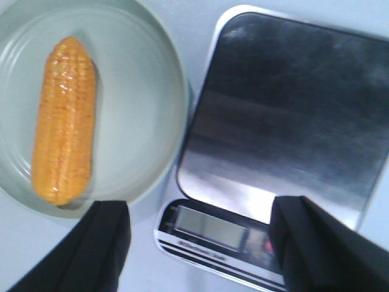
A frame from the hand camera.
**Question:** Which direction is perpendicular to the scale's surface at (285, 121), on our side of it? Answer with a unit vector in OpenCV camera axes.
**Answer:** x=-0.14, y=0.11, z=-0.98

